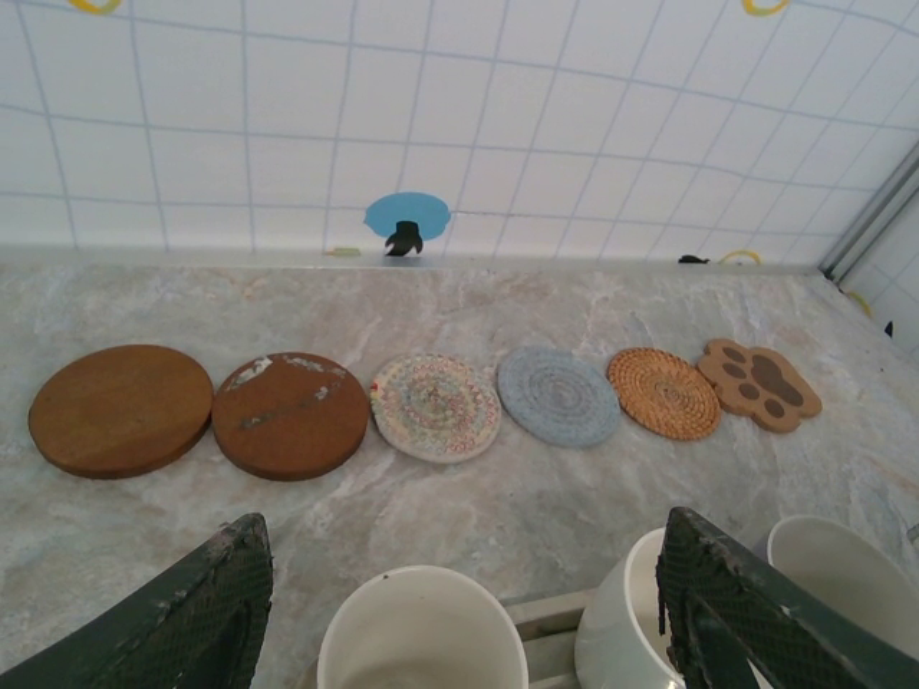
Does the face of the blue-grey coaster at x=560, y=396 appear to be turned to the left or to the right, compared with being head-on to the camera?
right

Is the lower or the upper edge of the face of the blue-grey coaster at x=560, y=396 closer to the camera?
lower

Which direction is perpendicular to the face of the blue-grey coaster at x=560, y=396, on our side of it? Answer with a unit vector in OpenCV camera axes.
(0.21, -0.70, -0.69)

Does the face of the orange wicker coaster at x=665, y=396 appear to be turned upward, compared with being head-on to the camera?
yes

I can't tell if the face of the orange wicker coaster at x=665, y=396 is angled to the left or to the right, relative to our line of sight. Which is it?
right

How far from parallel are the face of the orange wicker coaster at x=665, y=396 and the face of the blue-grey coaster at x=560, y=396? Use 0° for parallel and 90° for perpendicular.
0°

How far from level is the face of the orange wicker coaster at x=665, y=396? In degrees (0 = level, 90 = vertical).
1°

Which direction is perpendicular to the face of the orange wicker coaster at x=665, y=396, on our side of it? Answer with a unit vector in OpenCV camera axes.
(0.21, -0.69, -0.69)

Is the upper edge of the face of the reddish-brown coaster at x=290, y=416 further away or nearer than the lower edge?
further away

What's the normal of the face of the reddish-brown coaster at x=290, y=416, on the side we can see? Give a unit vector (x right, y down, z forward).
(0.22, -0.70, -0.68)

